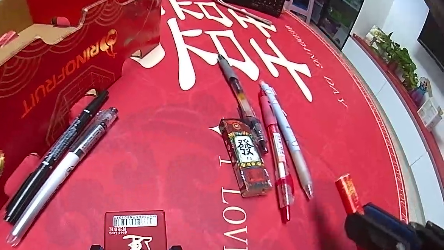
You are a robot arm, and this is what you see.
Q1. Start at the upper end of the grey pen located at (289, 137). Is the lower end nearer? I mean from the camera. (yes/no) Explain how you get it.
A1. Ends: lower (310, 198); upper (262, 80)
Axis, upper to lower (right, down, forward): [0.21, 0.77, -0.61]
Result: Yes.

